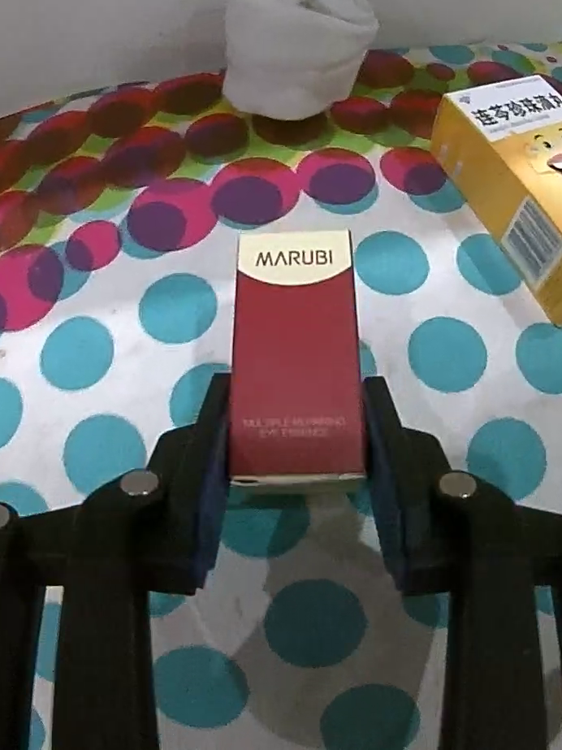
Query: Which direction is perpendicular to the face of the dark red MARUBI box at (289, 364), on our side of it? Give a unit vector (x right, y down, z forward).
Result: [-0.01, -0.34, -0.94]
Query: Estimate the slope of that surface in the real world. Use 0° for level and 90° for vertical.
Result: 1°
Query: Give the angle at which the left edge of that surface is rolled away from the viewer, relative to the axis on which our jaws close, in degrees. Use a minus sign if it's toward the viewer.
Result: 0
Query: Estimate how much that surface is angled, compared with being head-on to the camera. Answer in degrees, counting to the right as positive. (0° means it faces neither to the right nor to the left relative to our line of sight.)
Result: 0
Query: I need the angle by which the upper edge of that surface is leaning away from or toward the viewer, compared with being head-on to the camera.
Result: 21° away
